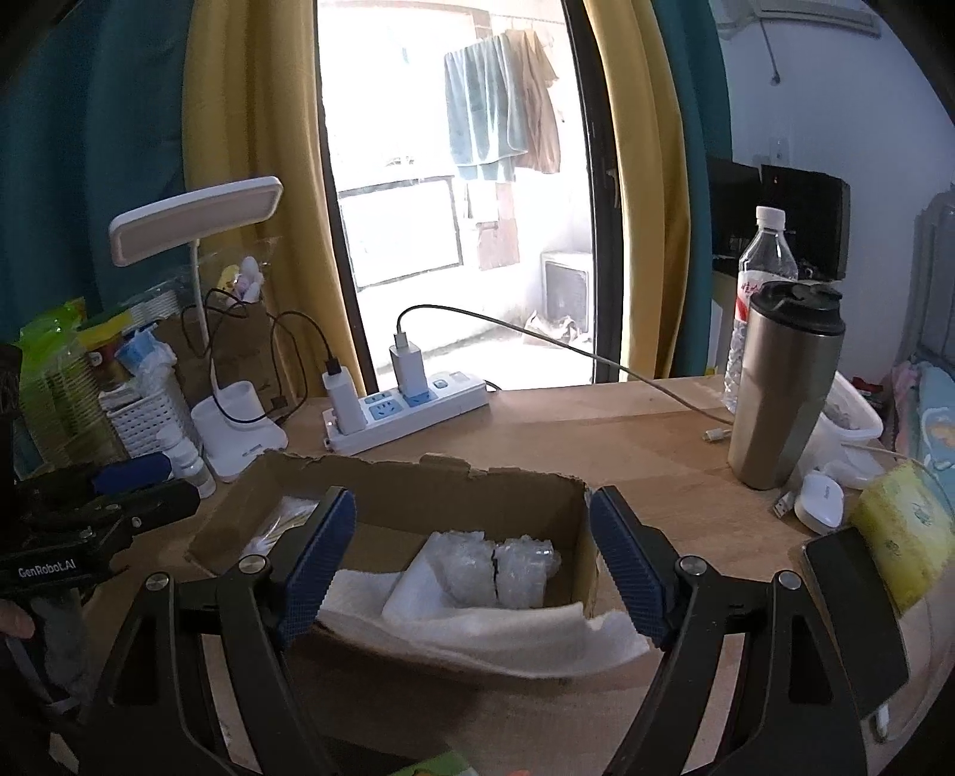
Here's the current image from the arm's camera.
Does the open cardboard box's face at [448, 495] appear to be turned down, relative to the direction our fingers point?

Yep

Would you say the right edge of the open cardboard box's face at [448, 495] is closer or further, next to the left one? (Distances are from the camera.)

Closer

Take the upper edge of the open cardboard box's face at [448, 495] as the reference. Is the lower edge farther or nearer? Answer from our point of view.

Farther

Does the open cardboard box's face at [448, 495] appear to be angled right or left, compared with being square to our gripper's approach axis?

Left

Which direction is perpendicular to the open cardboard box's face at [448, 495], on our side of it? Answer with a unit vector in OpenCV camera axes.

[-0.23, 0.38, -0.89]

